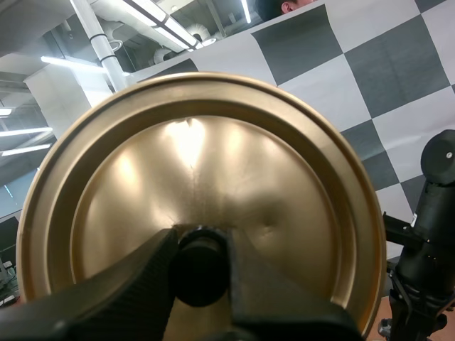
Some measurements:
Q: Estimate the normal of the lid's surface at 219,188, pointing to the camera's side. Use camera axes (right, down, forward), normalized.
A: [-0.03, 0.01, -1.00]
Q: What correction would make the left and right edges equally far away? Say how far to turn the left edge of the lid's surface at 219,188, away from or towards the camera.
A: turn it towards the camera by 3°
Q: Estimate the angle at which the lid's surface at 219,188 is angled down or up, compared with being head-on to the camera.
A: down by 4°
